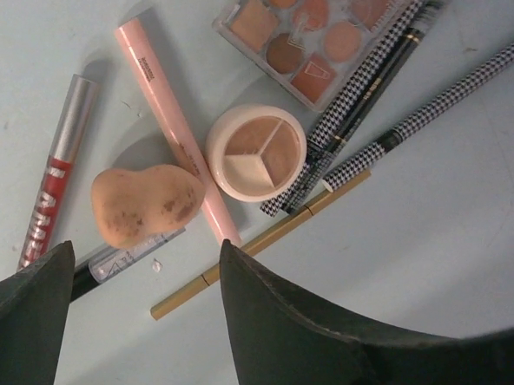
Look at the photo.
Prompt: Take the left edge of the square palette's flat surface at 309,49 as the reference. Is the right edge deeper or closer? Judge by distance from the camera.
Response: deeper

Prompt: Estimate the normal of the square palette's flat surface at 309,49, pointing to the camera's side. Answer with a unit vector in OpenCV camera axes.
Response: (0.39, 0.35, -0.85)

